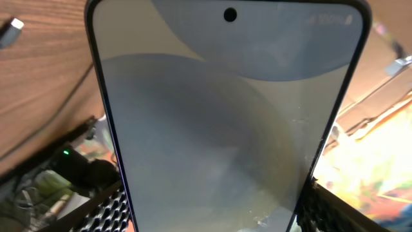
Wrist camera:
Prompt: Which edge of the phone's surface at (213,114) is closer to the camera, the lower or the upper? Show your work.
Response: Normal (right, down, forward): (-0.02, 0.46, -0.89)
Result: upper

